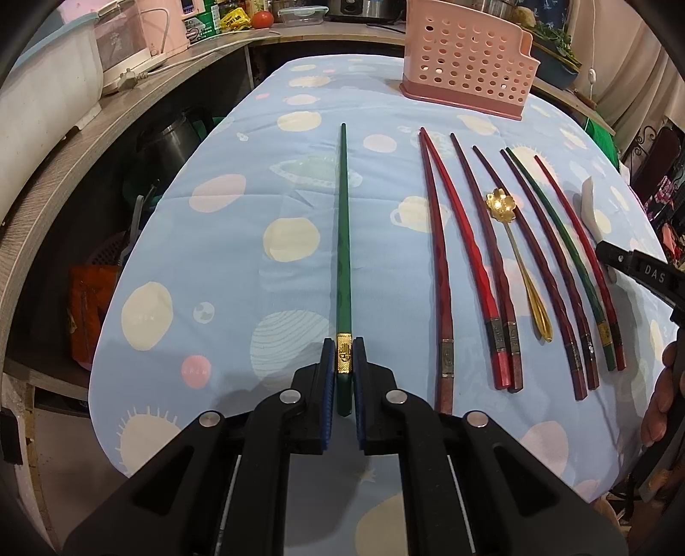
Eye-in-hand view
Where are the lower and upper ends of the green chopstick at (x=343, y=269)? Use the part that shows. (x=344, y=415) and (x=343, y=123)
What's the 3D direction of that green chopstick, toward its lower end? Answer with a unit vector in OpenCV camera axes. (0.00, 0.88, -0.48)
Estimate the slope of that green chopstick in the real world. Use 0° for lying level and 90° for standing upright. 0 degrees
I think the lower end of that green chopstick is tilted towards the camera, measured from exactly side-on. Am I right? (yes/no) Yes
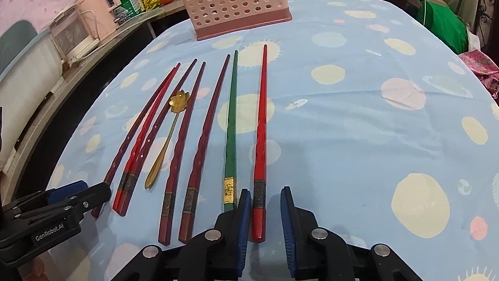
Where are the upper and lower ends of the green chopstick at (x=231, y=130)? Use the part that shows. (x=236, y=50) and (x=230, y=211)
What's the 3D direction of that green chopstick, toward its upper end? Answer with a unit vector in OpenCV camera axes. (-0.03, -0.75, 0.66)
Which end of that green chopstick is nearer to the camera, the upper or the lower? Lower
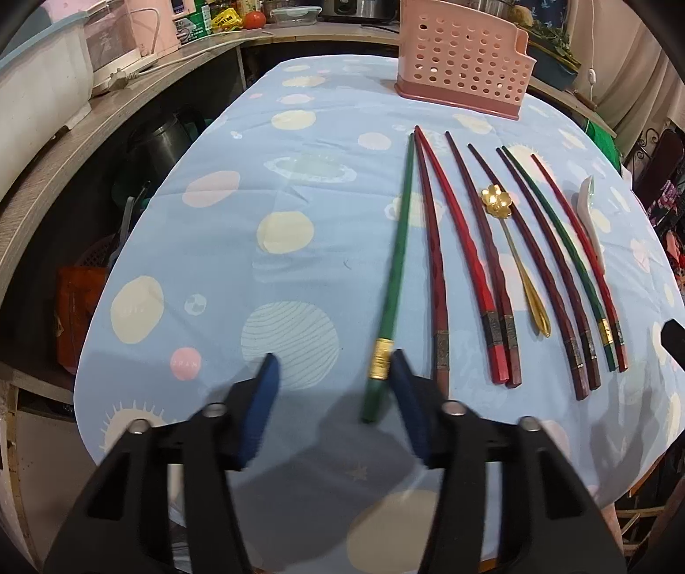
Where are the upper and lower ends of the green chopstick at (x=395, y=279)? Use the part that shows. (x=411, y=133) and (x=366, y=423)
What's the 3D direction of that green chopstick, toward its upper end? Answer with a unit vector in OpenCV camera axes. (0.23, -0.85, 0.47)
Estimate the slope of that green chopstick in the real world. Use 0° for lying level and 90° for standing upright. 0 degrees
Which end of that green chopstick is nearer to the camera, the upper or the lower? Lower
